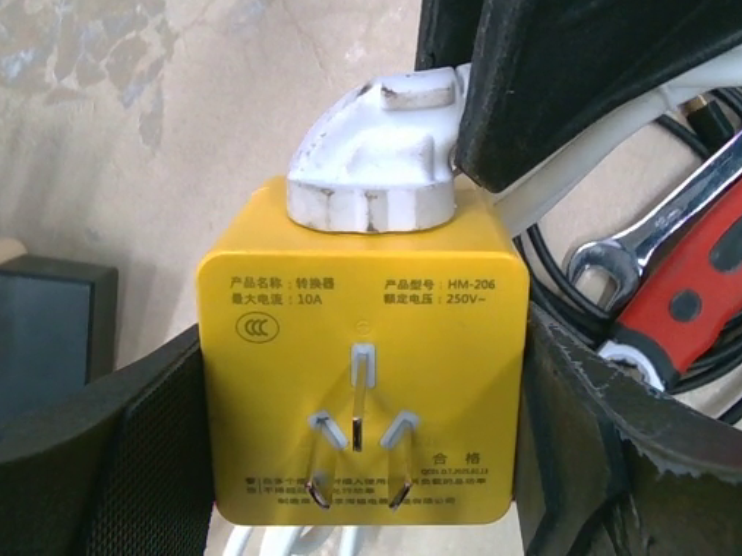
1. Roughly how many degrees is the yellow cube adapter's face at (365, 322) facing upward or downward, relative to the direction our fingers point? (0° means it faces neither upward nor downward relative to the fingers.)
32 deg up
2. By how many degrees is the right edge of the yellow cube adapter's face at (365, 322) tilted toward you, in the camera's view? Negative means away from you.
2
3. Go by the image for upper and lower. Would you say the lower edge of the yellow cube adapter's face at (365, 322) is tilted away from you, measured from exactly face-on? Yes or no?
yes
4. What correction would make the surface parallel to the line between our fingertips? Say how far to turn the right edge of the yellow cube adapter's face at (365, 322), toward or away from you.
turn it 2 deg toward me
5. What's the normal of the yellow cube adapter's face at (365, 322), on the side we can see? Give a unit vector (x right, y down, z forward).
(-0.02, 0.38, -0.92)
